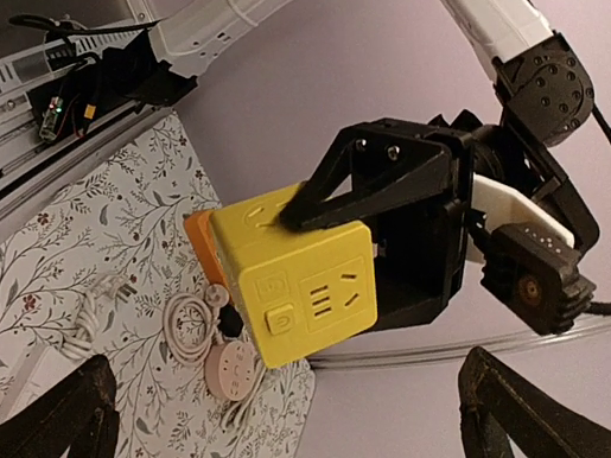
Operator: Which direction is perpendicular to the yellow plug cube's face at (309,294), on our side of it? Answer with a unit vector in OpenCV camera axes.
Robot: (0.41, 0.39, -0.82)
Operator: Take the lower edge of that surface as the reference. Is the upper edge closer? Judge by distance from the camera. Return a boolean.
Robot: True
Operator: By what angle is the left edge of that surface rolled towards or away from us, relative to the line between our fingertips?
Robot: Towards by 21 degrees.
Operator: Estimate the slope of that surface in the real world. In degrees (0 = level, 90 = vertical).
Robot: 51 degrees.
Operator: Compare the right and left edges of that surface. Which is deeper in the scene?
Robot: Right.
